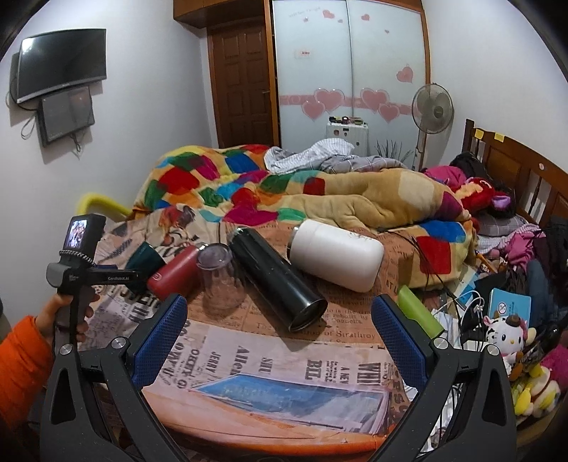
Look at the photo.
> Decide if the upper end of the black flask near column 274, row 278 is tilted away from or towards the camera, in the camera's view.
away
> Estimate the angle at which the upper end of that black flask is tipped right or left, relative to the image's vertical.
40 deg left
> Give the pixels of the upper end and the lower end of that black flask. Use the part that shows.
column 235, row 231 and column 313, row 324
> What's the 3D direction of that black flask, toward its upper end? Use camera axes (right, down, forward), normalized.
(-0.56, -0.50, 0.66)
